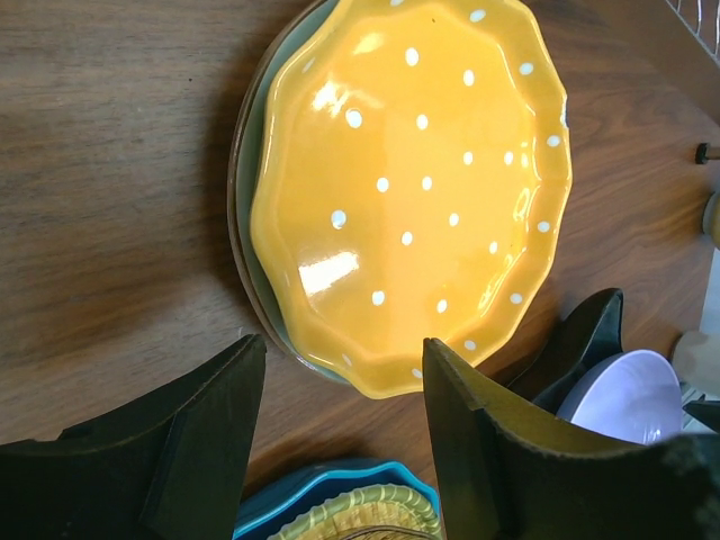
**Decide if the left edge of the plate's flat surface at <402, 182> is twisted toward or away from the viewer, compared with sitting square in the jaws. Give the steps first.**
Normal (right, down, forward): [0.57, 0.23, -0.79]
Line between the fingertips: [1.00, 0.00, 0.00]
Result: toward the viewer

